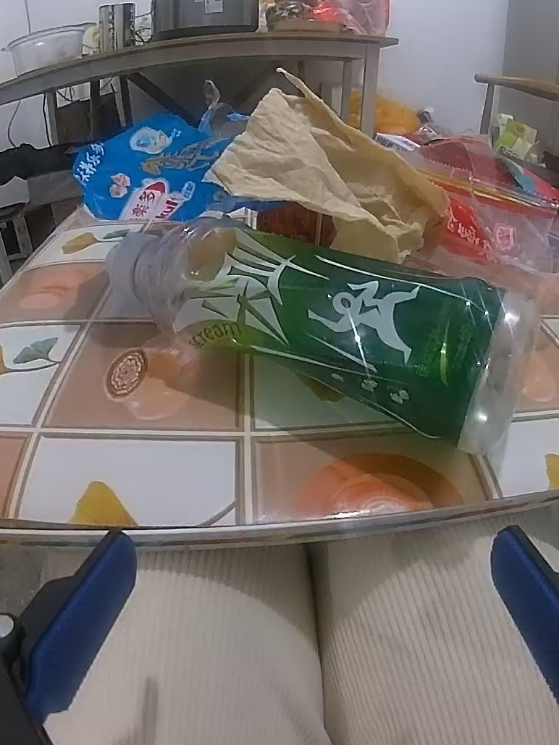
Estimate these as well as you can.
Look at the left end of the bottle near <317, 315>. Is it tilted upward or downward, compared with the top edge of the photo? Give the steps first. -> Ends: left <109, 253>; right <521, 391>
Result: up
